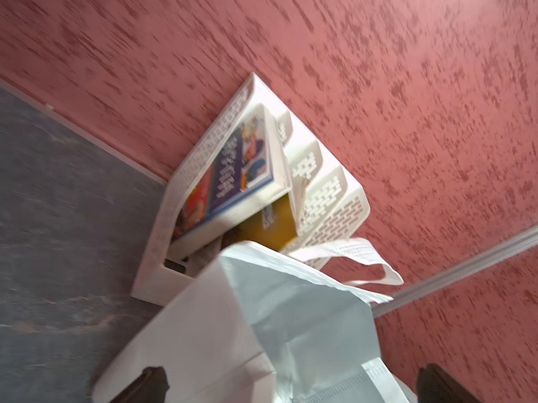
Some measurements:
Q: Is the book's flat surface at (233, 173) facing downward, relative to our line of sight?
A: no
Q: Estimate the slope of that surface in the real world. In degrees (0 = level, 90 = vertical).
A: 81°
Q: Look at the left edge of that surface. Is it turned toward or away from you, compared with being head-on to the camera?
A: away
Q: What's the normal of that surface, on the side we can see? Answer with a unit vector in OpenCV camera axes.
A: x=-0.62, y=-0.54, z=-0.57
